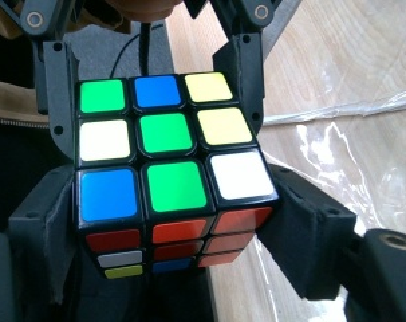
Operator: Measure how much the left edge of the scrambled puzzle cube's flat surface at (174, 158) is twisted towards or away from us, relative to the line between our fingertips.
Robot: away by 1 deg
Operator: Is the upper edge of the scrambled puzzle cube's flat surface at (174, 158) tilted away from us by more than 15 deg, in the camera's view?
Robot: yes
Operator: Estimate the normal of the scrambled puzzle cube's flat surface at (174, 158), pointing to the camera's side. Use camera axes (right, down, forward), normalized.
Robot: x=0.17, y=-0.47, z=-0.87
